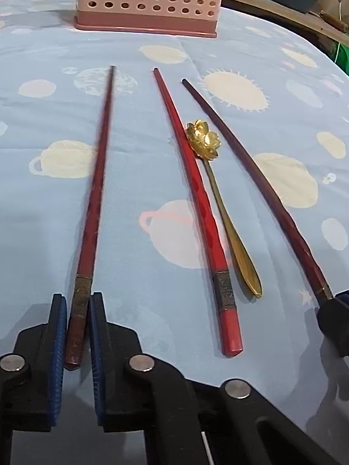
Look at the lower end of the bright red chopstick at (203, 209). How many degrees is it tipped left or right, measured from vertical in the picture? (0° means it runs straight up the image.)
15° right
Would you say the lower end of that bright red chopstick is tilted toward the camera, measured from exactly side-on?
yes
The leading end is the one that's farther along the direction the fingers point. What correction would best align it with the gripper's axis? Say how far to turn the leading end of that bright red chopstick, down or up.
turn it 39° down
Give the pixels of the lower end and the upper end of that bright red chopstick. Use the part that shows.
(233, 356) and (154, 68)
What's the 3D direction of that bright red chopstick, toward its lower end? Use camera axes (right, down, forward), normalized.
x=0.16, y=0.83, z=-0.54
